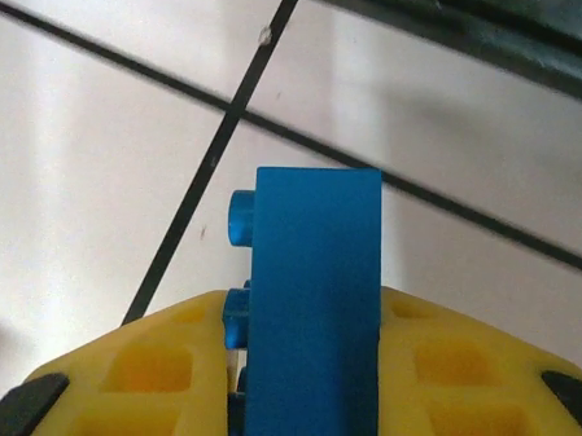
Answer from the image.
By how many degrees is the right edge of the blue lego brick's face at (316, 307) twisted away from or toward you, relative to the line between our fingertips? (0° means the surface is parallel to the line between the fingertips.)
Away from me by 2 deg.
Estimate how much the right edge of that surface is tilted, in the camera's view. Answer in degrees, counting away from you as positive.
4
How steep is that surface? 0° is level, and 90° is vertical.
6 deg.
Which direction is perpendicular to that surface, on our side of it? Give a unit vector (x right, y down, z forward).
(0.02, -0.07, -1.00)
